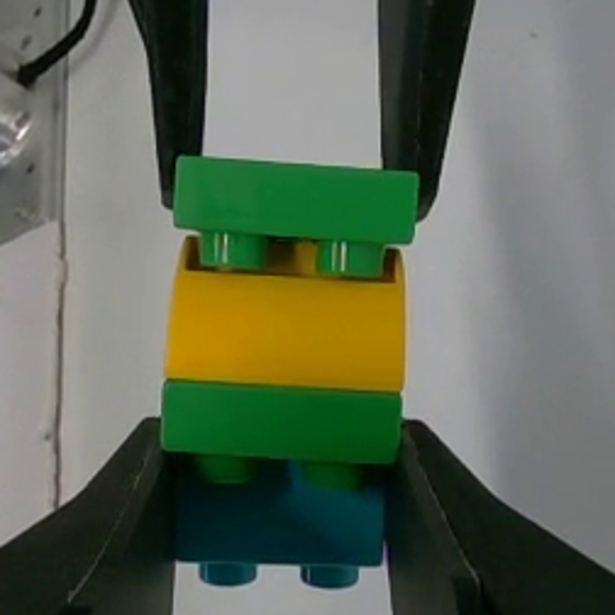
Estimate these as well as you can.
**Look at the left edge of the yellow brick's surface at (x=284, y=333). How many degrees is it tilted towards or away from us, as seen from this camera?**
0°

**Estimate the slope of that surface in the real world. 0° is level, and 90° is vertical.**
36°

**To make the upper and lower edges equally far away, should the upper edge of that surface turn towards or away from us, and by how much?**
turn it towards us by 5°

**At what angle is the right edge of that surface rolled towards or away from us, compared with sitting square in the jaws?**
away from us by 1°

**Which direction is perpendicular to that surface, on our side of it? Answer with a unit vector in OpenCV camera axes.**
[0.03, -0.11, -0.99]

